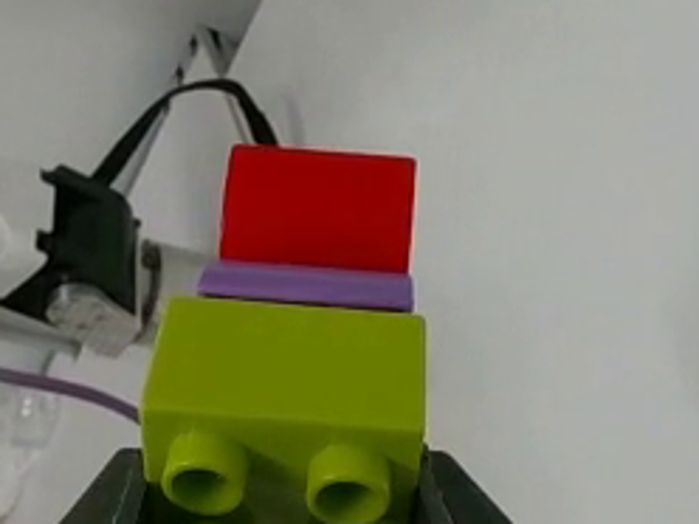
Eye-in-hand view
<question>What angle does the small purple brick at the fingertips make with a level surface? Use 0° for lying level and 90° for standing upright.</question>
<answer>61°</answer>
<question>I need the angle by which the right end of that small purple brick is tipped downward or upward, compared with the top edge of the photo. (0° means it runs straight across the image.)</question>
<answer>down by 4°</answer>
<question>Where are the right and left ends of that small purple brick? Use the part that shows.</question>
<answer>(x=414, y=294) and (x=199, y=278)</answer>
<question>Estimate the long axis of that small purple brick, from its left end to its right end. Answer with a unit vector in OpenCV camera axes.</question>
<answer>x=1.00, y=0.08, z=0.03</answer>
